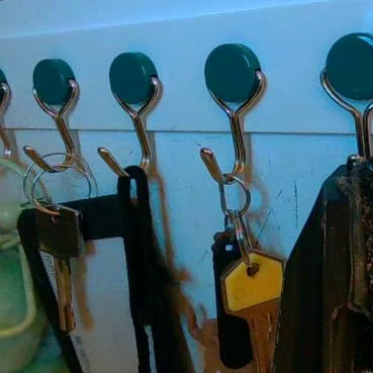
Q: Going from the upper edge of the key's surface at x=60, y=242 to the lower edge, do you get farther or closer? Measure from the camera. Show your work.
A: Normal (right, down, forward): x=-0.61, y=0.26, z=-0.74
Result: Farther.
